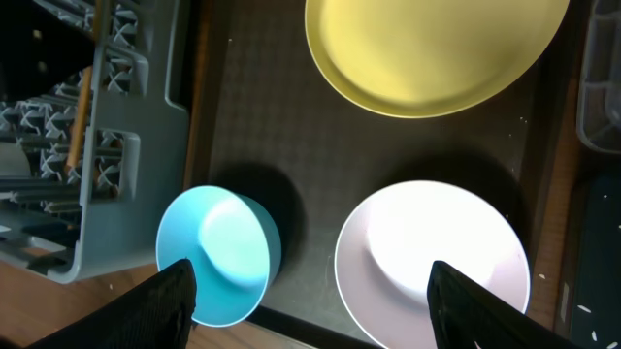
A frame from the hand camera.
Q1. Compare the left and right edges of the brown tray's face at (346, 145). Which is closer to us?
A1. The right edge

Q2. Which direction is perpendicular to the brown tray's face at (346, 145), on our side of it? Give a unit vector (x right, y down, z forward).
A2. [-0.36, -0.01, -0.93]

